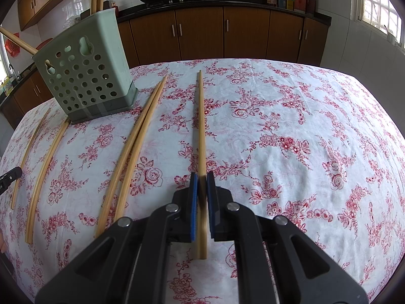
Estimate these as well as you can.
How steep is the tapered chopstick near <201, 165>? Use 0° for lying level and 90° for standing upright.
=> 1 deg
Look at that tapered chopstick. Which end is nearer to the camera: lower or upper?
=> The lower end
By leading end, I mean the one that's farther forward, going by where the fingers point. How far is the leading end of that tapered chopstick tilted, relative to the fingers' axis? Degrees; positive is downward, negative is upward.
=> -36
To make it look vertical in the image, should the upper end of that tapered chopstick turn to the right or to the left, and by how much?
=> 0 deg
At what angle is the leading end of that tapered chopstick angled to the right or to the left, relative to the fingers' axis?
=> 0 deg
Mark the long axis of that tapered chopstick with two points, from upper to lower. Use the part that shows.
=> <201, 70> and <202, 259>
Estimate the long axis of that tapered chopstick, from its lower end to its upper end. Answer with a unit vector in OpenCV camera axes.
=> x=-0.01, y=-0.82, z=0.57
